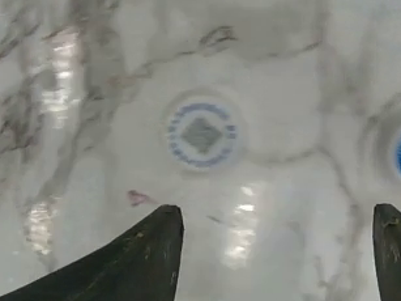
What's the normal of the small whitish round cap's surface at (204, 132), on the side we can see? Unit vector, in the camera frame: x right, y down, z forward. [-0.04, 0.28, -0.96]
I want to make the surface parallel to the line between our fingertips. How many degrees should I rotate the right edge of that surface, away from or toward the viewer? turn it toward the viewer by 8 deg
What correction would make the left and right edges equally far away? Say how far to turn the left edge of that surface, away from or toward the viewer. turn it toward the viewer by 2 deg
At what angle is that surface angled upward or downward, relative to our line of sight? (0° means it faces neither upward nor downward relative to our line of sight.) down by 14 deg
